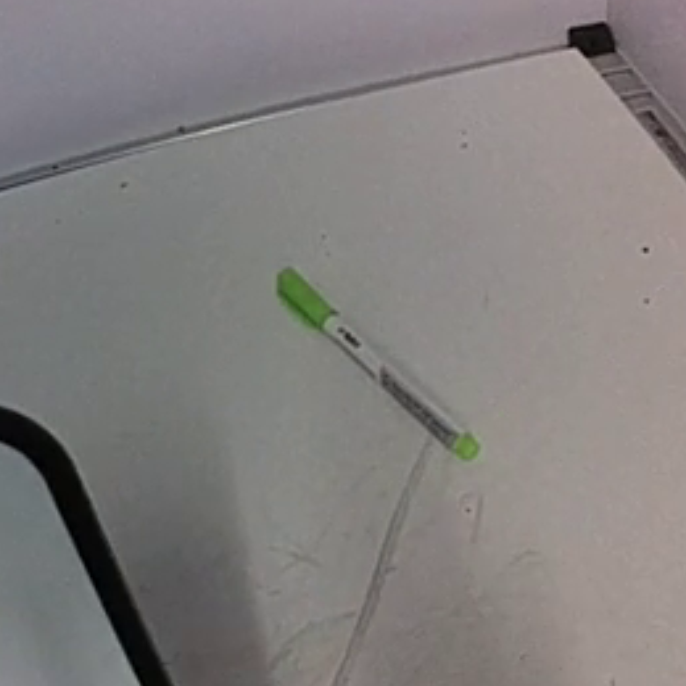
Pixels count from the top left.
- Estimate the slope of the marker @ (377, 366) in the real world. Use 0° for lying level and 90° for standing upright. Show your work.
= Ends: right (476, 457); left (277, 277)
Axis, left to right (right, down, forward): (0.60, 0.54, -0.59)
Up: (-0.12, -0.65, -0.75)
Result: 1°.
